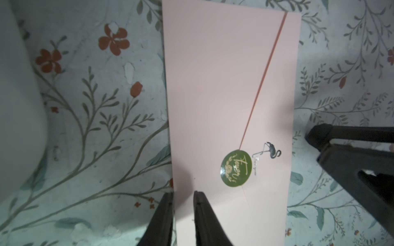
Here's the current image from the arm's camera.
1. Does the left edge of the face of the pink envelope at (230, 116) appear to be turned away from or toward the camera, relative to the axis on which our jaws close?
toward the camera
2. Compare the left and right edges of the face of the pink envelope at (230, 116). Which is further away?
the right edge
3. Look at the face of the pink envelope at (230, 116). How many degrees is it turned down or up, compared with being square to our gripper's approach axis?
up by 20°
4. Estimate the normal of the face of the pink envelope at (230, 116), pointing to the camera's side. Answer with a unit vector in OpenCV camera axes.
x=0.30, y=0.13, z=-0.94
